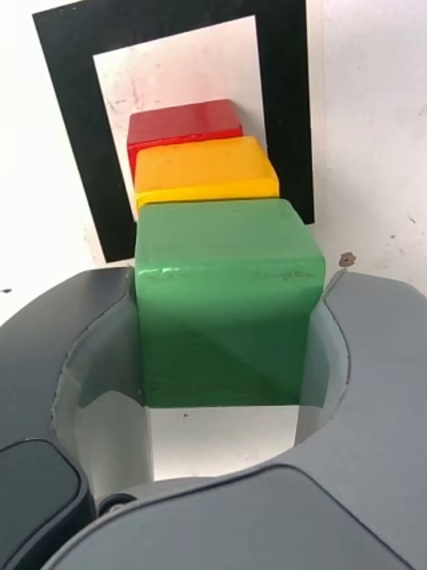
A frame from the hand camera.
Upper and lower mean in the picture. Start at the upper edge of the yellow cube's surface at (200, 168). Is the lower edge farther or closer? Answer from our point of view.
closer
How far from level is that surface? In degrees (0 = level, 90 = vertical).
90 deg
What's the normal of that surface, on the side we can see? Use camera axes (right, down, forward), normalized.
[-0.05, -0.84, -0.53]
